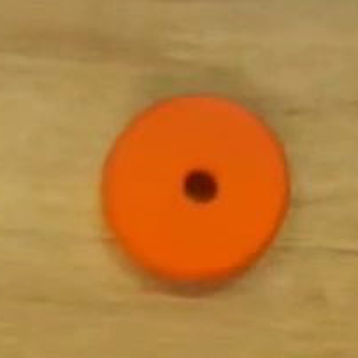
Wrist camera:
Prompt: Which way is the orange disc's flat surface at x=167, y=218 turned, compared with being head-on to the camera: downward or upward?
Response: Upward

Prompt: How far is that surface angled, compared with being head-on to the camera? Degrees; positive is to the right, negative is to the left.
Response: 5

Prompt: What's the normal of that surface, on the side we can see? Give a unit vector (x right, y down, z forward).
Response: x=0.09, y=-0.17, z=-0.98

